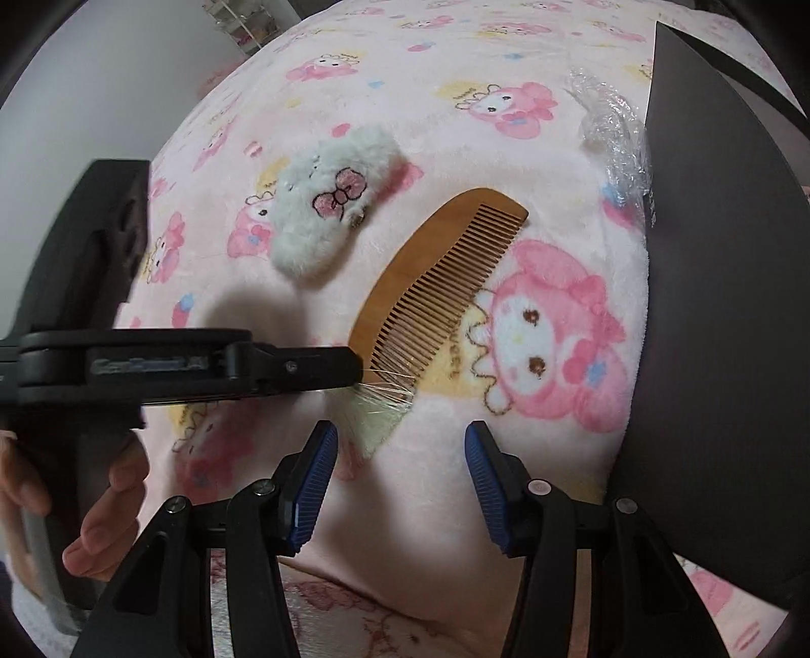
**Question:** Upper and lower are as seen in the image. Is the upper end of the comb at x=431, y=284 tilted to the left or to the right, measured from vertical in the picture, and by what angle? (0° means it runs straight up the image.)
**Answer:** 36 degrees right.

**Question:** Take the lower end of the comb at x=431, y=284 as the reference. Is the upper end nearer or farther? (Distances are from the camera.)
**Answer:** Farther.

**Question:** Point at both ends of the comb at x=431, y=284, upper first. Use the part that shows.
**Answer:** x=501, y=190 and x=361, y=380

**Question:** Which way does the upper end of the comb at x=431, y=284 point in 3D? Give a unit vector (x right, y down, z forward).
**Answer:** (0.59, -0.81, 0.08)

